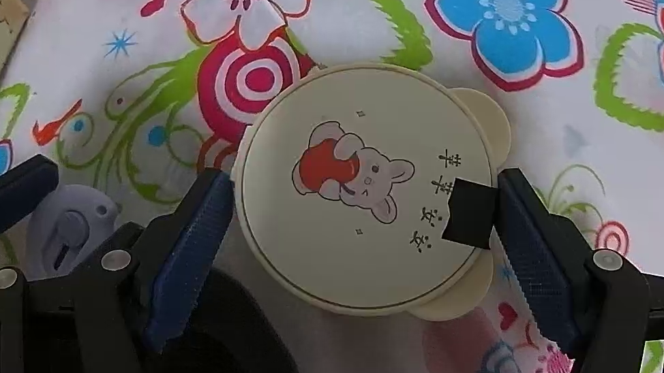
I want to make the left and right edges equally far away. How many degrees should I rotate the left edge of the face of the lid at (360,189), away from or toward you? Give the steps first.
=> Normal (right, down, forward): x=-0.08, y=-0.20, z=-0.98
Result: Turn it toward me by 1°
